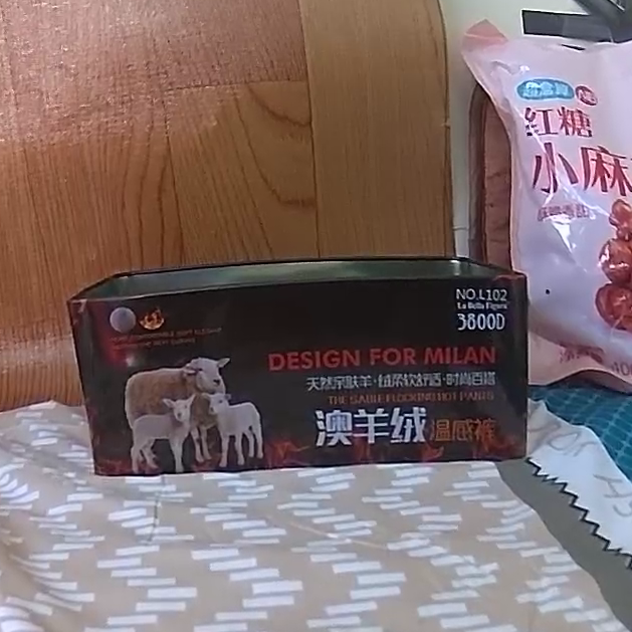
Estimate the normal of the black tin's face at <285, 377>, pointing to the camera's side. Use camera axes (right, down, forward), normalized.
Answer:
x=0.09, y=0.14, z=-0.99
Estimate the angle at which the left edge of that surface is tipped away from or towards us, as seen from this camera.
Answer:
3 degrees towards
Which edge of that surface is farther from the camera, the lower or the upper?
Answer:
lower
